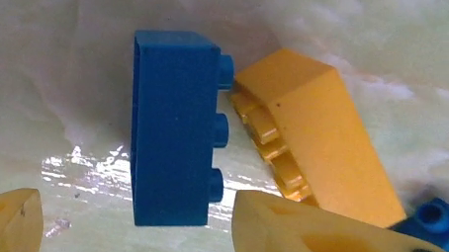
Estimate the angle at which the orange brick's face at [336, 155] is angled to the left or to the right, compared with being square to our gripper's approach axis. right by 1°
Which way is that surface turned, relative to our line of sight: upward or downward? down
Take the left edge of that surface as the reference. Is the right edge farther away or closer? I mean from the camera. farther away
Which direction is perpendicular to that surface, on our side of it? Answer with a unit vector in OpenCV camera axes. [0.21, 0.36, -0.91]
